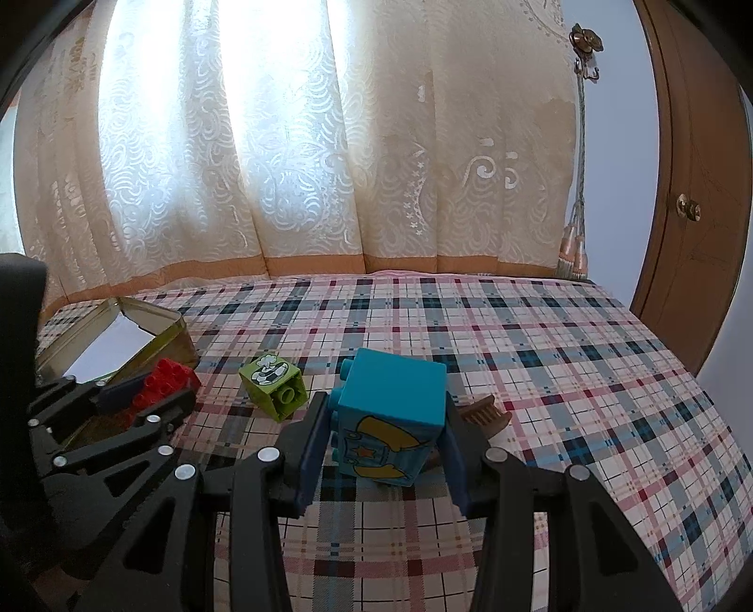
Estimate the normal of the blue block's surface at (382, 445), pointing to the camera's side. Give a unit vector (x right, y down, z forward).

[-0.21, 0.53, -0.82]

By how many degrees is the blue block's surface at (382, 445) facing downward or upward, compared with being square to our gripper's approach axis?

22 degrees down

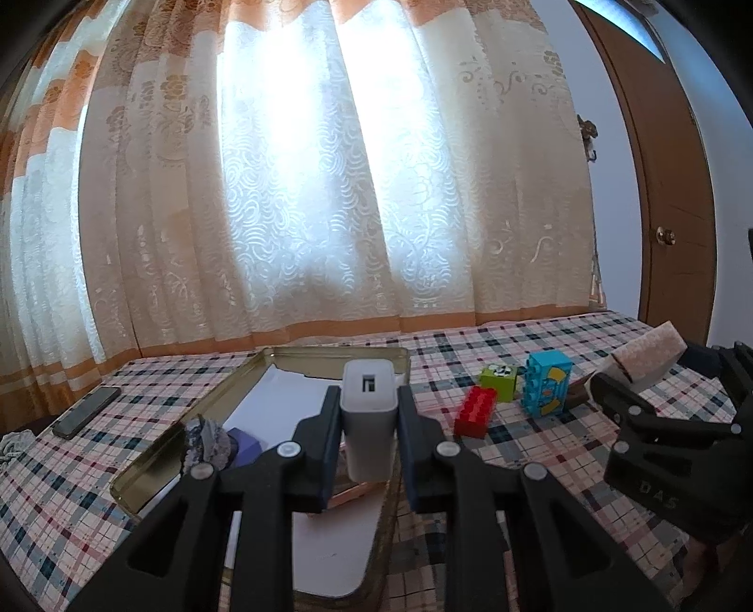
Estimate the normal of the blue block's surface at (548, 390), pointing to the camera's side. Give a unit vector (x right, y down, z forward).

[-0.09, 0.25, -0.96]

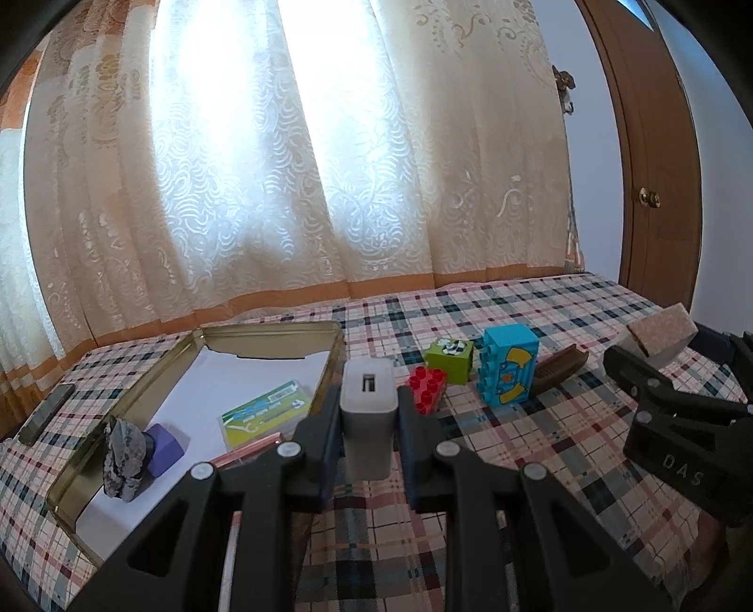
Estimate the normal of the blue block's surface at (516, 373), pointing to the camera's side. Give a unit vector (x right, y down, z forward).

[0.01, 0.38, -0.93]

